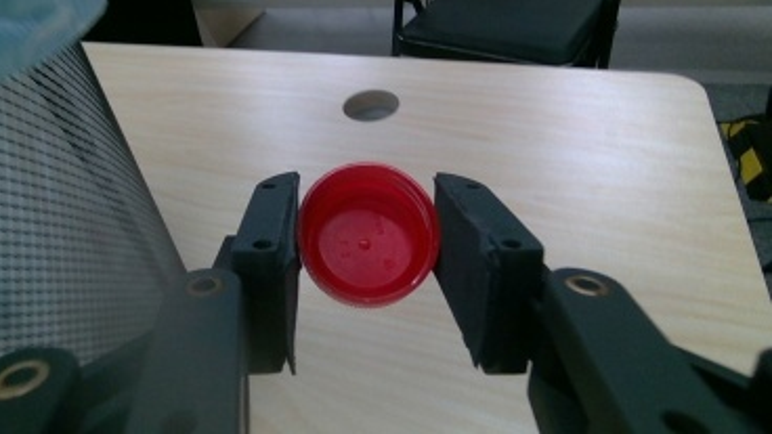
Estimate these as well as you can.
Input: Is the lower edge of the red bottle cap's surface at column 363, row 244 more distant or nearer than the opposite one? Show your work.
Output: Normal (right, down, forward): [0.10, -0.25, -0.96]
Result: Nearer
